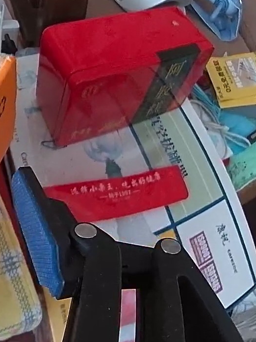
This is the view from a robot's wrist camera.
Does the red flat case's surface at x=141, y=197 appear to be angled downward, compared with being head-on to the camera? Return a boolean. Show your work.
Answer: Normal (right, down, forward): [0.32, -0.45, -0.83]
Result: False
